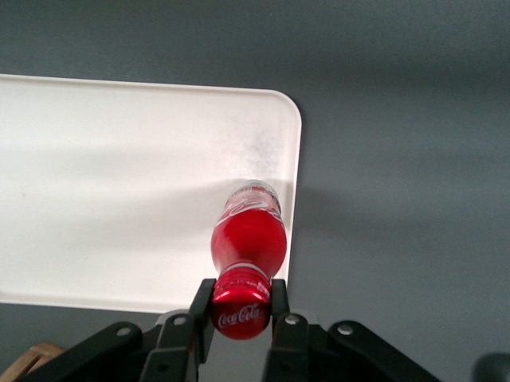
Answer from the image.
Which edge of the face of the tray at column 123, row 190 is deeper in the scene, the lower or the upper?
lower
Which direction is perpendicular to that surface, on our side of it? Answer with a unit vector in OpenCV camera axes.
(-0.03, 0.25, -0.97)
